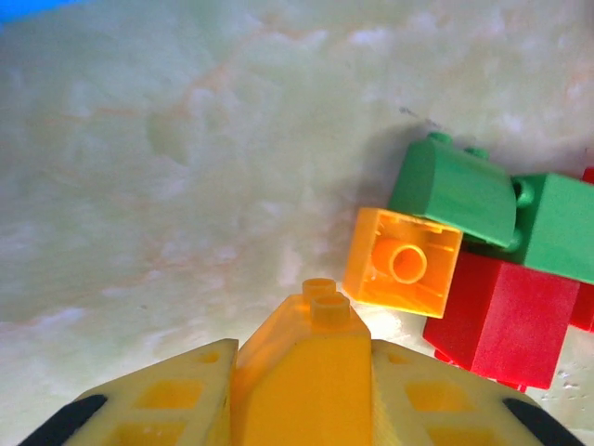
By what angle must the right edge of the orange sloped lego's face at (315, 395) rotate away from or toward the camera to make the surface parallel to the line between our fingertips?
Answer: Turn it 4° toward the camera.
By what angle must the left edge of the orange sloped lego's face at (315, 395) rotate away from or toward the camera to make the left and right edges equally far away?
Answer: Turn it 6° away from the camera.
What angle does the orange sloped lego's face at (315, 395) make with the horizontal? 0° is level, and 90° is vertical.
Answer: 6°.
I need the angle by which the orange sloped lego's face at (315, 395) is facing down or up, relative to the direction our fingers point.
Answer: 28° up.
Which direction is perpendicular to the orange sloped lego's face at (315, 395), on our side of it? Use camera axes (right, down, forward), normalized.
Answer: (0.06, 0.02, -1.00)
